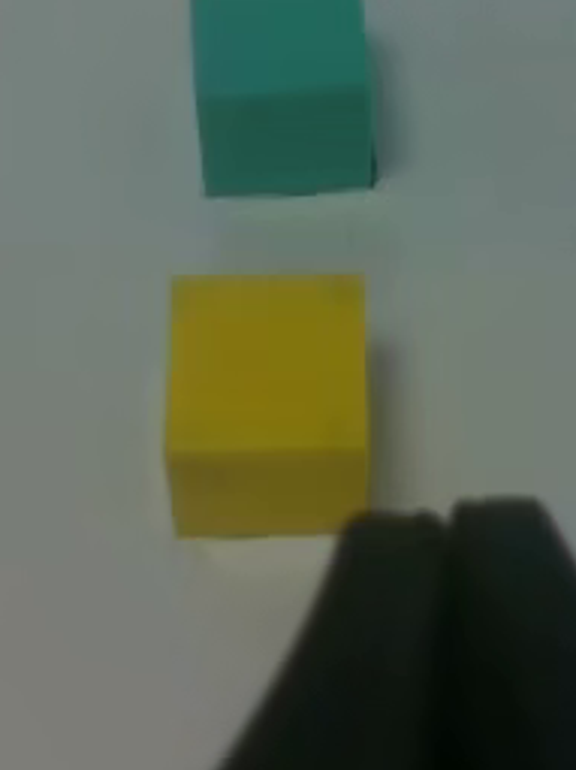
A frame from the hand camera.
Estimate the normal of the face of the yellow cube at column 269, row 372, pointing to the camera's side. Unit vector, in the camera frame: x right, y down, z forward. x=0.01, y=-0.47, z=-0.88
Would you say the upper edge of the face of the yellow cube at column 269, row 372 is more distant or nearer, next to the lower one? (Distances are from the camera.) More distant
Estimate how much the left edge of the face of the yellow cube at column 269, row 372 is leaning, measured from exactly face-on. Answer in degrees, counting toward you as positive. 0
